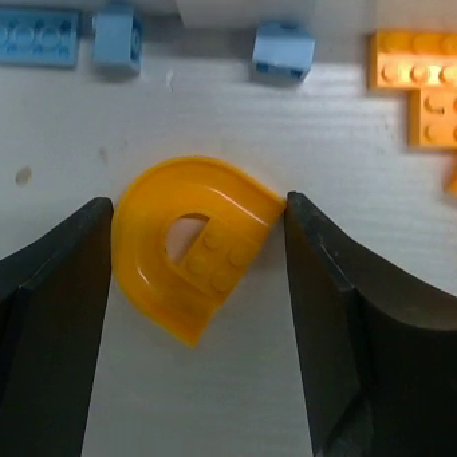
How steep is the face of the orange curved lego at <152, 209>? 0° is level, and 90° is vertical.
1°

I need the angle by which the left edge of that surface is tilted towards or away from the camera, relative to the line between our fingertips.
away by 3°

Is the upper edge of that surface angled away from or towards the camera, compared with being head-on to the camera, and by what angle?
towards by 5°

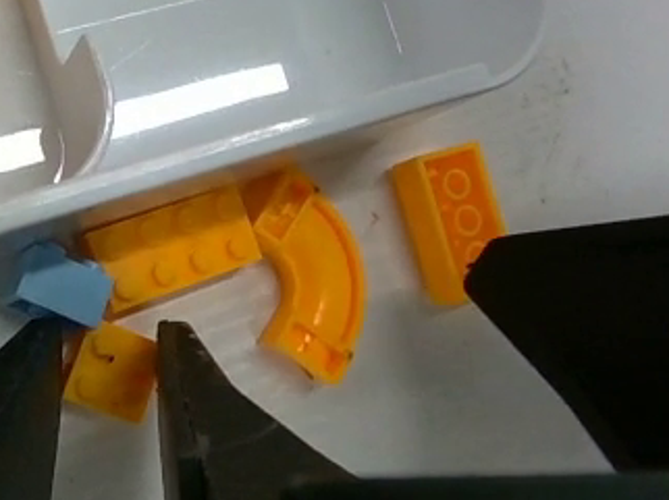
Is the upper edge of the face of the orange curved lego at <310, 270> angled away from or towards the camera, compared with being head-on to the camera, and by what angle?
away by 5°

